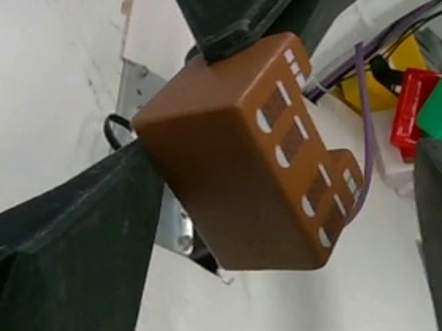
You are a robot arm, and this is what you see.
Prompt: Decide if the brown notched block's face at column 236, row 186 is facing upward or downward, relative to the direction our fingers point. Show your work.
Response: Normal (right, down, forward): (-0.44, 0.59, -0.68)
Fingers: (0.09, -0.83, 0.55)
Result: Up.

